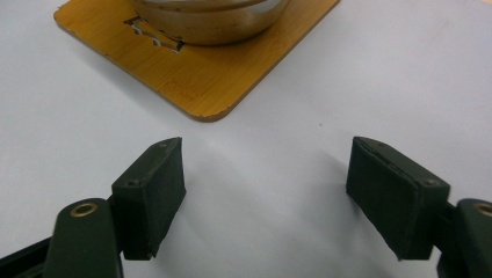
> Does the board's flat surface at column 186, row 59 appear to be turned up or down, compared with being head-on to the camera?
Up
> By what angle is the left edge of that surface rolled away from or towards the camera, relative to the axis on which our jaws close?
1° away
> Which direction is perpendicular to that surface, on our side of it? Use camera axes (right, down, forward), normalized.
x=-0.01, y=-0.49, z=-0.87
